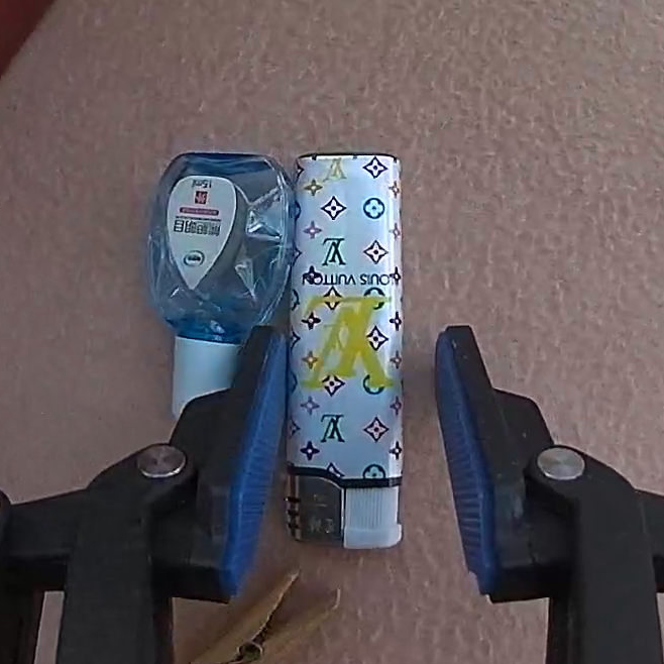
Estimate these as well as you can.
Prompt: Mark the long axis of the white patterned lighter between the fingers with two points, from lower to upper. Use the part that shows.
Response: column 343, row 548 and column 349, row 153

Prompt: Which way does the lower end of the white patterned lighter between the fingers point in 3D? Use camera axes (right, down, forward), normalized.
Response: [-0.02, 0.99, -0.11]

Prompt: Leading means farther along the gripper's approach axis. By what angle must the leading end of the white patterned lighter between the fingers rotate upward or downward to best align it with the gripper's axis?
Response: Turn it 55° downward

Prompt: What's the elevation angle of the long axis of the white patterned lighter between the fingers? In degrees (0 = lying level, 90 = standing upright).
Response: 2°

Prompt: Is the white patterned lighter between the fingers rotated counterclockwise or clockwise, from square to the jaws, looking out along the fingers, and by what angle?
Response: 1° clockwise

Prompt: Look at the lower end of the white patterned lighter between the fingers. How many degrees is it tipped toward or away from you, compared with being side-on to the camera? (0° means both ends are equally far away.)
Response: 5° toward me

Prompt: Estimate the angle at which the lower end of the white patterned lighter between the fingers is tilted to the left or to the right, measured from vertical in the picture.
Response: 1° to the left

